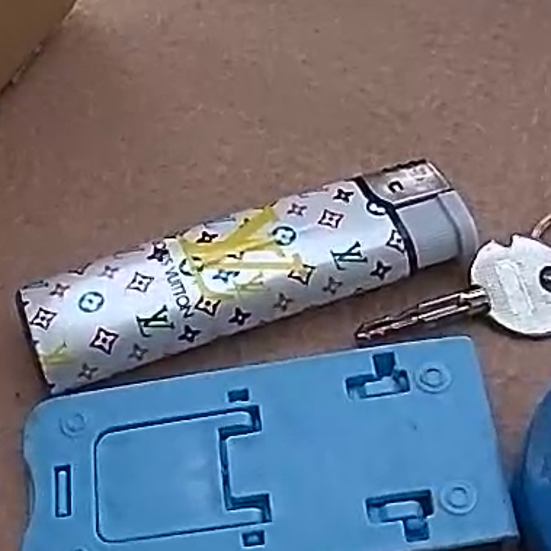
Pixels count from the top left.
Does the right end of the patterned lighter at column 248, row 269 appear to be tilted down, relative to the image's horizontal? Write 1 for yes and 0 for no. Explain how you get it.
Ends: right column 467, row 201; left column 32, row 347
Result: 0
